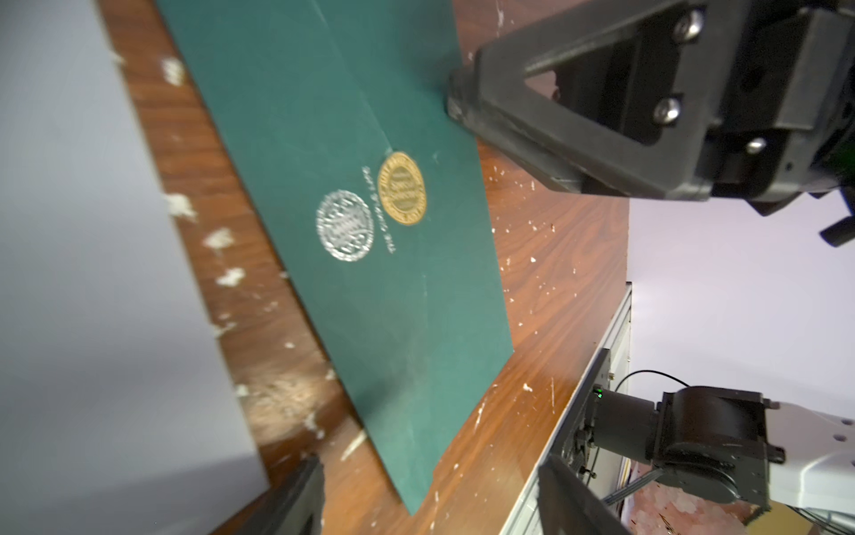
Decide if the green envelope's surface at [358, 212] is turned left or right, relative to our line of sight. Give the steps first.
Normal (right, down, forward): (0.74, 0.07, -0.67)
Result: right
